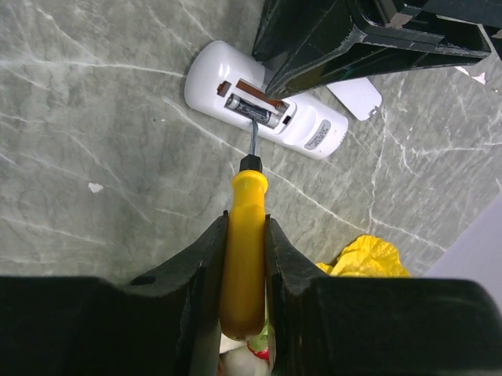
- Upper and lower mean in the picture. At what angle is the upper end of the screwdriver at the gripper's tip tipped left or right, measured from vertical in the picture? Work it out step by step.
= Ends: upper <253, 120>; lower <238, 339>
Result: 4° right
